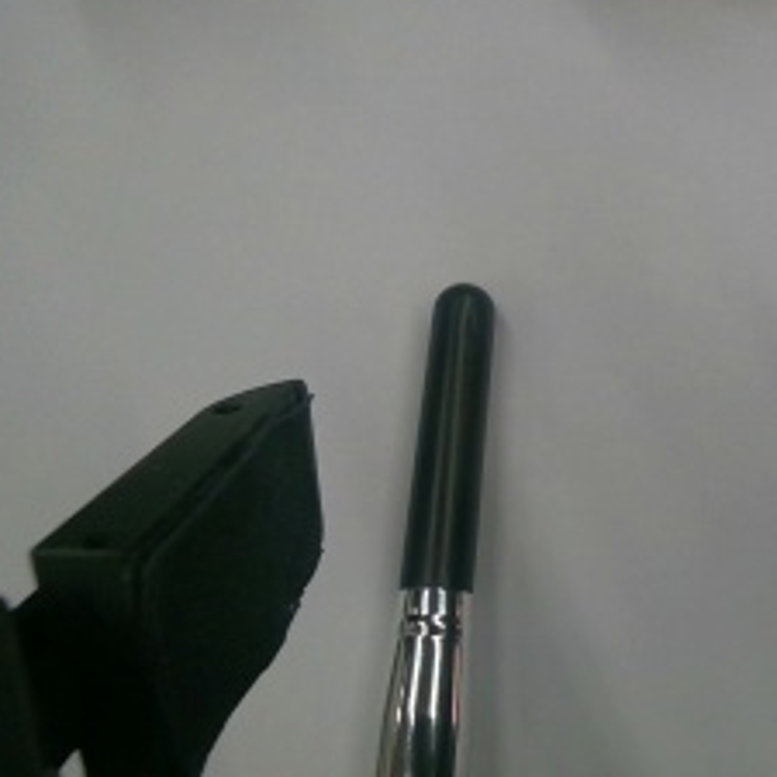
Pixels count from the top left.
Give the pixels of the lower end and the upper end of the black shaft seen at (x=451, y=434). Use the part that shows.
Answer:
(x=436, y=590) and (x=465, y=285)
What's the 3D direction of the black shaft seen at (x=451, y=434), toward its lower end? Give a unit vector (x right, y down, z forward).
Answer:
[-0.12, 0.92, -0.37]
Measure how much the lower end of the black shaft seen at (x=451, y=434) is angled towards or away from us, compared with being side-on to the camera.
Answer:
towards by 19 degrees
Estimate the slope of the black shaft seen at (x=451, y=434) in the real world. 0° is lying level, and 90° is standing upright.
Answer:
2 degrees
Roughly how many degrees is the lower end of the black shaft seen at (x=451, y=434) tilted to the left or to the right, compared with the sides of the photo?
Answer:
left by 5 degrees
